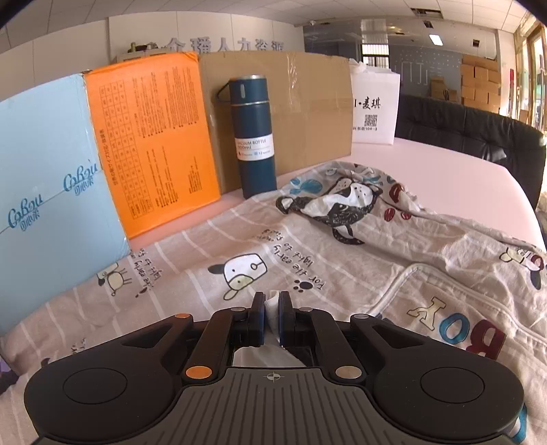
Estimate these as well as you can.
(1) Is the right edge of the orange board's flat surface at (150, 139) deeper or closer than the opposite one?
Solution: deeper
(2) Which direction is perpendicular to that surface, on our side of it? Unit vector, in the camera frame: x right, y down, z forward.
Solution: [0.64, 0.32, -0.70]
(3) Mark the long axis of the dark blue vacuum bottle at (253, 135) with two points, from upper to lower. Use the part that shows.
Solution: (245, 75) and (261, 195)
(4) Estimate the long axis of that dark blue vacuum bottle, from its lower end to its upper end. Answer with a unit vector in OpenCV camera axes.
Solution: [-0.11, -0.86, -0.50]
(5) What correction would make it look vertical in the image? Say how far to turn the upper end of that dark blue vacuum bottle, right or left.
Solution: turn it right by 8°
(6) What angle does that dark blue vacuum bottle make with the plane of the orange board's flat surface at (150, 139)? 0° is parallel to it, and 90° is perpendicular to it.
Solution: 1°
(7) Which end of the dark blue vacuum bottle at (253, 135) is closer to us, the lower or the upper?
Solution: upper
